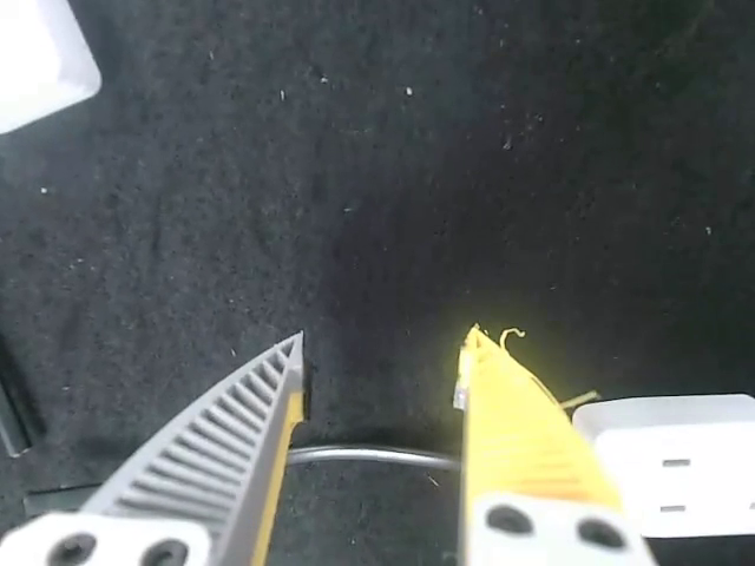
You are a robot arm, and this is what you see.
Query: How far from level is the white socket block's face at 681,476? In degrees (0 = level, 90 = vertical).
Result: 6 degrees.
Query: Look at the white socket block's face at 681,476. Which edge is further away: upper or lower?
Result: The lower edge.
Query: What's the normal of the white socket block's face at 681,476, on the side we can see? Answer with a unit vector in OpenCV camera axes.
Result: (-0.09, 0.15, -0.98)
